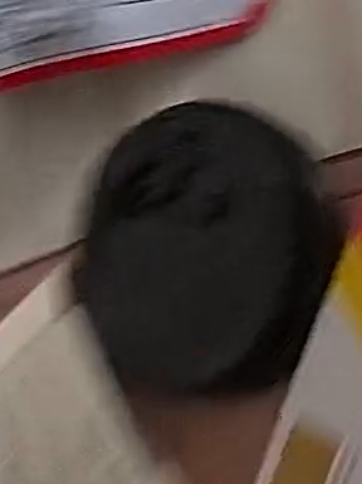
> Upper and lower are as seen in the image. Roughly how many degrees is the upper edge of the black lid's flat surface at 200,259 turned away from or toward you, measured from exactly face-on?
Away by 2 degrees.
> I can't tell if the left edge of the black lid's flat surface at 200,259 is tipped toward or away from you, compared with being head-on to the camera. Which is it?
Away.
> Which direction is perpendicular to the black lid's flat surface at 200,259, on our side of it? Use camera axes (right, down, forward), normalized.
x=-0.55, y=-0.05, z=-0.83
